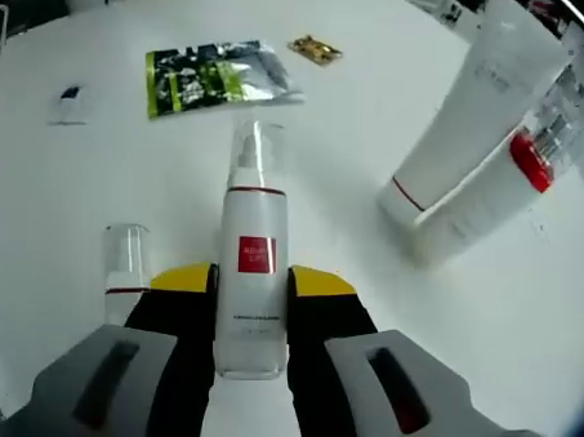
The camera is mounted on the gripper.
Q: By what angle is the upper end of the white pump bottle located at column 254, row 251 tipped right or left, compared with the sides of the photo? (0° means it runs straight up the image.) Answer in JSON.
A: {"direction": "right", "degrees": 1}
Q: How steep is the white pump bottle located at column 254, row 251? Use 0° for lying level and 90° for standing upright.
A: 2°
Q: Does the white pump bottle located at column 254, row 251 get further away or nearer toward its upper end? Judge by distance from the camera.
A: further away
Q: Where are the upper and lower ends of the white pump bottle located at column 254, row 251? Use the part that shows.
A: column 255, row 121 and column 252, row 379
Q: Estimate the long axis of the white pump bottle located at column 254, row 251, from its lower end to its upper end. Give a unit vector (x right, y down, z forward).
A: x=-0.06, y=-0.92, z=0.38
